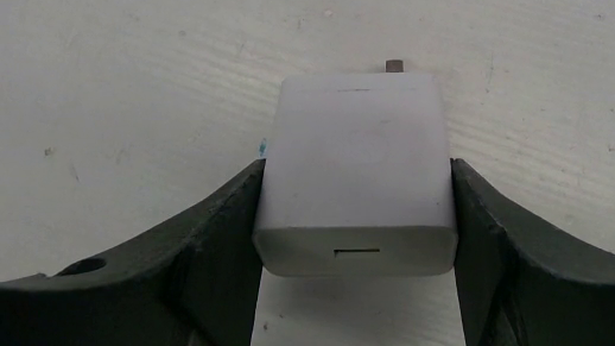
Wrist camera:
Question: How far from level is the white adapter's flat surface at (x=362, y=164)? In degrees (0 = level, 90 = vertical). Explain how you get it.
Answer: Normal (right, down, forward): x=-0.13, y=-0.52, z=-0.85
Up: x=-0.12, y=0.02, z=-0.99
Result: 32°

